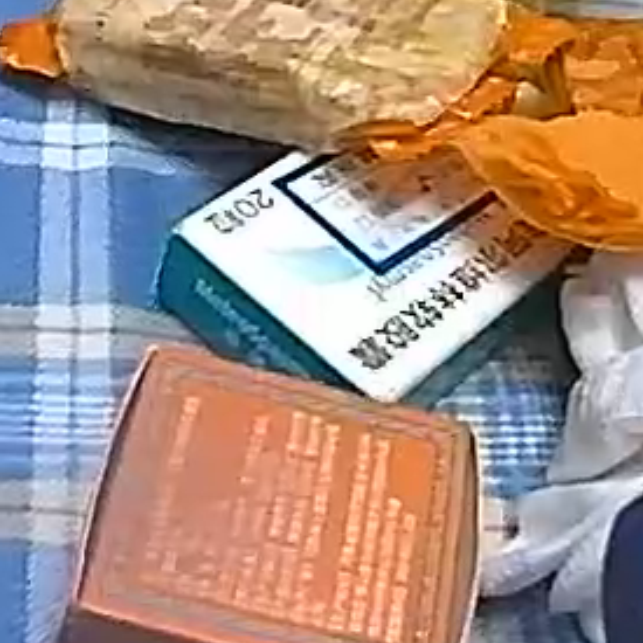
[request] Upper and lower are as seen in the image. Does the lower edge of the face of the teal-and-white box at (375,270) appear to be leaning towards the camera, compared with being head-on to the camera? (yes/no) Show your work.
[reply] Normal (right, down, forward): (0.21, -0.63, -0.75)
Result: yes
